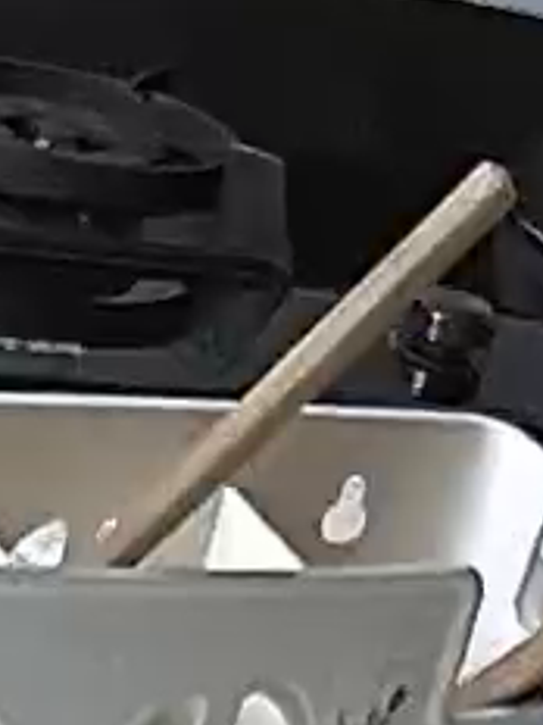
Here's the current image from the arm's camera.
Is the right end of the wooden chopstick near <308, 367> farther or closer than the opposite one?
closer

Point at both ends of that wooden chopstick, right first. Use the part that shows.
<508, 174> and <108, 561>

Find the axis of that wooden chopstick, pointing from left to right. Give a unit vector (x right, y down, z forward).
[0.68, -0.67, -0.28]

